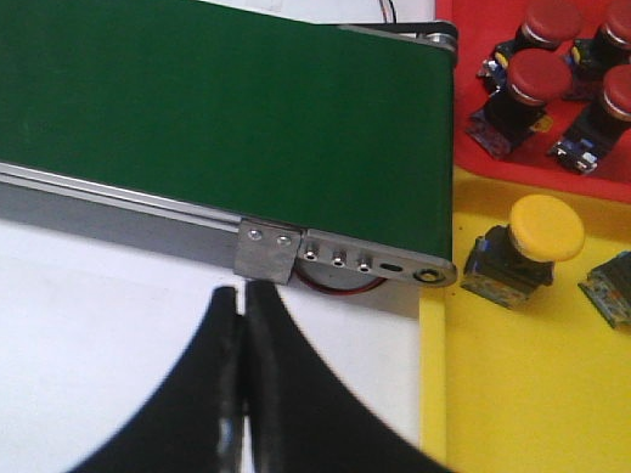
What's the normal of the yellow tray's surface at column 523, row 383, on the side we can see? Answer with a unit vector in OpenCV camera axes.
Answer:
(0.17, -0.45, -0.88)
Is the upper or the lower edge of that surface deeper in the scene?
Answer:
Upper
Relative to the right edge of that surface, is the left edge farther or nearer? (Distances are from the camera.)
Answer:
Nearer
